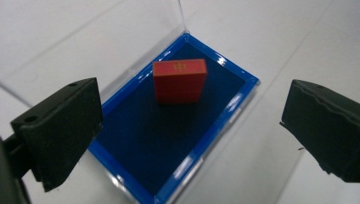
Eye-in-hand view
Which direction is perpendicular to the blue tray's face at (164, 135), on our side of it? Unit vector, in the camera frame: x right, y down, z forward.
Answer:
(0.04, -0.43, -0.90)
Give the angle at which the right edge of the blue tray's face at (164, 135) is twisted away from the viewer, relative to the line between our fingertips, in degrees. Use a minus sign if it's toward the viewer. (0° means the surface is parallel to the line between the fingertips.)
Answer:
2
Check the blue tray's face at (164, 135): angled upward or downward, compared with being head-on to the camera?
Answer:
Up
